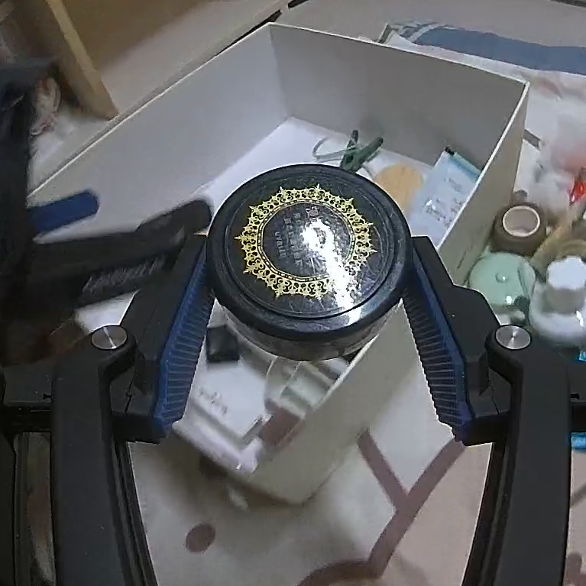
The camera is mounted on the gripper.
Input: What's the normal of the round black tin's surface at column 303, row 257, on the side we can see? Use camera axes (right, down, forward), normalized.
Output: (-0.03, -0.40, -0.92)
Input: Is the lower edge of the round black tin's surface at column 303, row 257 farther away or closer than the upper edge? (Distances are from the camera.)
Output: closer
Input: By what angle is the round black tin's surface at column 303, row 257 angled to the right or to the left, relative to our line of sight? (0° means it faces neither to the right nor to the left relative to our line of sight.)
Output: 1° to the left
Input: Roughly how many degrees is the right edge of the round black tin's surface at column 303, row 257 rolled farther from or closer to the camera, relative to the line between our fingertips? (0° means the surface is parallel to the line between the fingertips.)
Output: 0°
